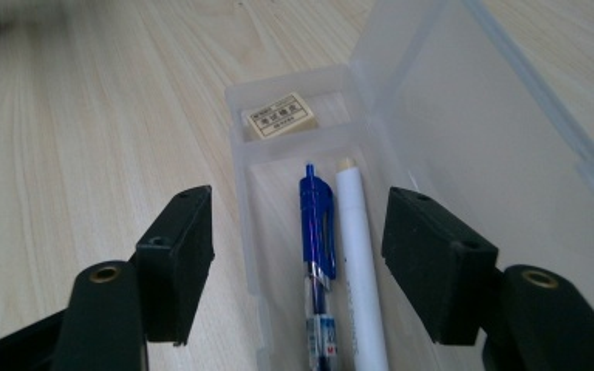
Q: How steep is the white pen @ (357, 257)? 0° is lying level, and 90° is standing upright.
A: 0 degrees
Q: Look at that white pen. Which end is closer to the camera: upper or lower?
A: lower
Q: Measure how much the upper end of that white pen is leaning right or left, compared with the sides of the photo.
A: left by 8 degrees
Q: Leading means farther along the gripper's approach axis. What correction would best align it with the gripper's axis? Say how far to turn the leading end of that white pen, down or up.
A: turn it down by 43 degrees
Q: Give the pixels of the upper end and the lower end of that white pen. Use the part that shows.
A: (344, 158) and (372, 370)
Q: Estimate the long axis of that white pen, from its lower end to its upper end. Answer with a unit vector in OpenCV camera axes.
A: [-0.05, -0.88, 0.48]
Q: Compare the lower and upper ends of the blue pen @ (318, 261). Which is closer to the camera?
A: lower
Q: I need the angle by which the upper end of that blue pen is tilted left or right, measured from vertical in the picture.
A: left by 1 degree
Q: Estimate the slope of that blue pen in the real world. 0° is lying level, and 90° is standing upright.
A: 1 degree
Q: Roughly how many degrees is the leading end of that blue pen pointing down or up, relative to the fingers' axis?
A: up by 43 degrees
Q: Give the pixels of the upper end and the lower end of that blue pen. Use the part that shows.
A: (316, 164) and (321, 370)
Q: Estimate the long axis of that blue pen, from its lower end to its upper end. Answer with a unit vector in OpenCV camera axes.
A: [0.01, -0.87, 0.49]
